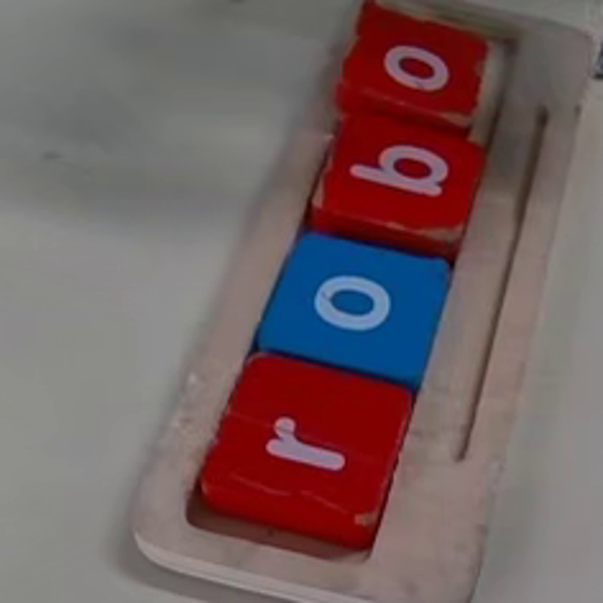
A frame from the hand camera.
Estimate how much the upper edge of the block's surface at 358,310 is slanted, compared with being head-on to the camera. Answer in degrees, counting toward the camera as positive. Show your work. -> Normal (right, down, forward): [0.02, -0.69, -0.72]
Result: -43
